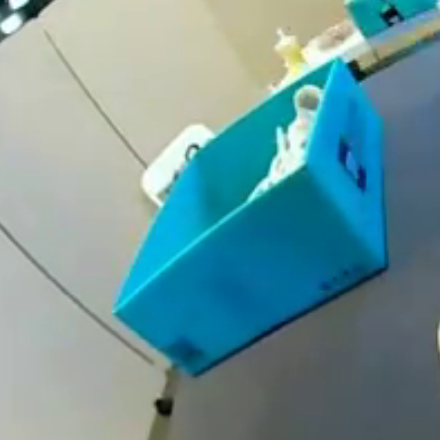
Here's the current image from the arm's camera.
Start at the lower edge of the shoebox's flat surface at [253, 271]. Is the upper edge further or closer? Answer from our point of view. closer
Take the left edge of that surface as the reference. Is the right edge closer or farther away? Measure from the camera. closer
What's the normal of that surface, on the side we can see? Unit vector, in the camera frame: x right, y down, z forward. [-0.21, 0.57, -0.79]
